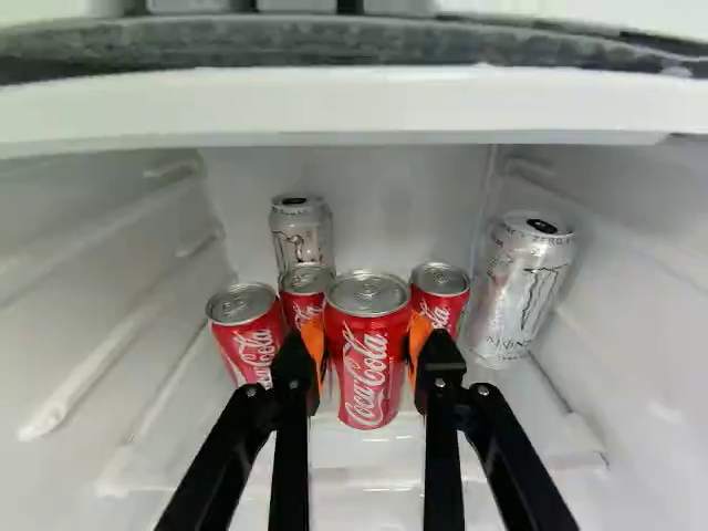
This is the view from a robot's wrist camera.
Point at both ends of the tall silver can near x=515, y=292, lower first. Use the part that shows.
x=487, y=366 and x=544, y=213

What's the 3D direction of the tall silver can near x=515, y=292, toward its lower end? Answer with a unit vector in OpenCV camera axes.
x=0.01, y=0.88, z=0.48

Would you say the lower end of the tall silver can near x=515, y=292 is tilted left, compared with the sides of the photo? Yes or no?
Yes.

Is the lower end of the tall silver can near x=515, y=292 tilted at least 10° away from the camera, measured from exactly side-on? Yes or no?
Yes.

